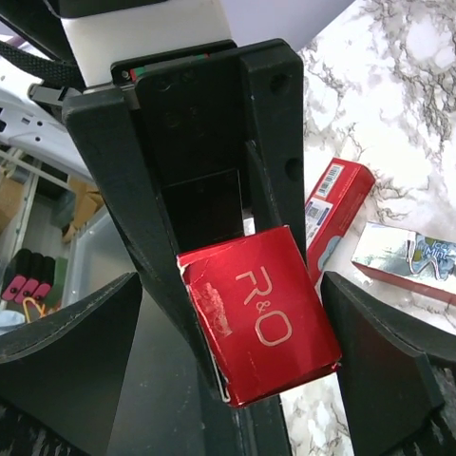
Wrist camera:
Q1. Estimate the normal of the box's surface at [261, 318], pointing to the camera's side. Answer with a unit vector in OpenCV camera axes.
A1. x=-0.02, y=-0.36, z=-0.93

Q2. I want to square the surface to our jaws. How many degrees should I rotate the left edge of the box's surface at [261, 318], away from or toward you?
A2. Turn it away from me by 1 deg

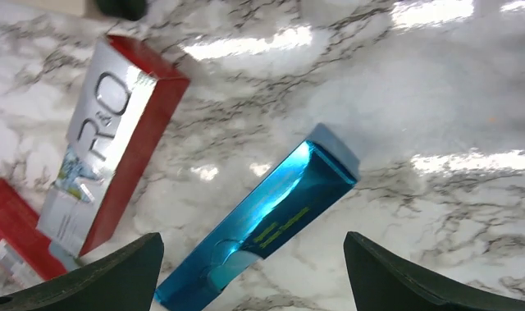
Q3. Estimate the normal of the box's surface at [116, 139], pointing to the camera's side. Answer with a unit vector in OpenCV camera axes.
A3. x=-0.28, y=0.29, z=-0.92

